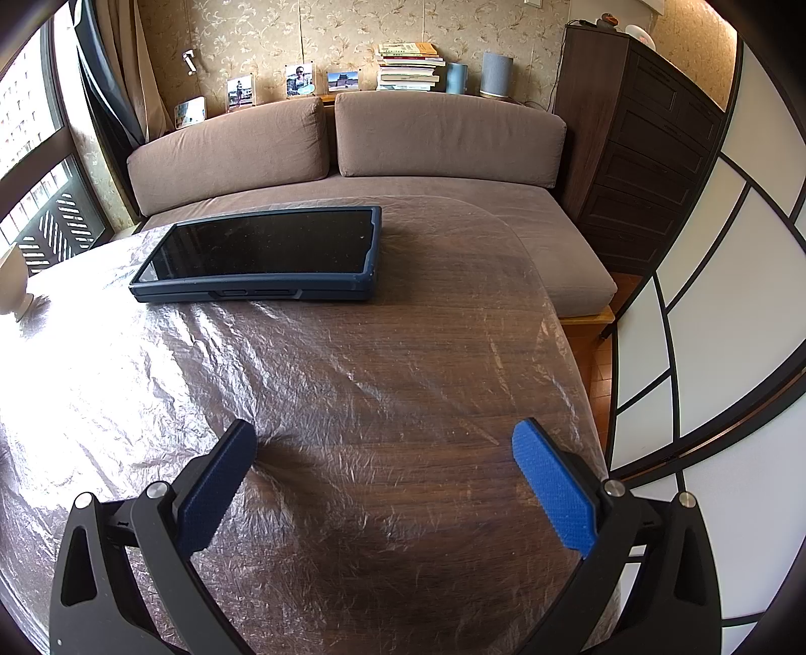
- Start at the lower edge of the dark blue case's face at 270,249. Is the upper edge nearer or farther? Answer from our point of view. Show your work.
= Normal (right, down, forward): x=0.04, y=-0.58, z=-0.81
Result: Farther
